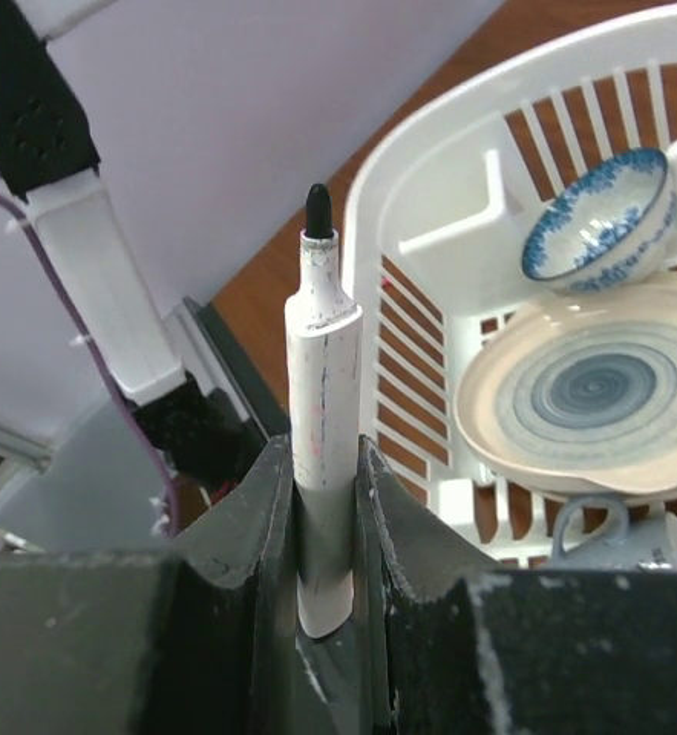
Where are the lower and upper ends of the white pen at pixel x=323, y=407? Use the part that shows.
x=325, y=637 and x=322, y=184
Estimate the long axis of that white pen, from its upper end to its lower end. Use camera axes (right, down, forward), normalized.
(-0.01, 0.86, 0.51)
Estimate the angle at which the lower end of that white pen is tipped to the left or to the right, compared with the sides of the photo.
0 degrees.
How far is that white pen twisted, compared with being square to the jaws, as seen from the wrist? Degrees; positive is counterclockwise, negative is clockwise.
0
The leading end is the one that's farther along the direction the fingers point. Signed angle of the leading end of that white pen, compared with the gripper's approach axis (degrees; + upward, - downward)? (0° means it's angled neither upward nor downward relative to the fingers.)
71
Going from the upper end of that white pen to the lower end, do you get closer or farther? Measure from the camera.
Farther.
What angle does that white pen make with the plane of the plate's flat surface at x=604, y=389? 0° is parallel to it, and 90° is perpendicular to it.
63 degrees.
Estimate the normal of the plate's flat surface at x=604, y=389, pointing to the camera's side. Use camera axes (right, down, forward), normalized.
(-0.45, -0.75, -0.48)
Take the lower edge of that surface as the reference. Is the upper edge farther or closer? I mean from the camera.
Farther.
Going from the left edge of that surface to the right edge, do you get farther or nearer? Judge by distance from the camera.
Nearer.
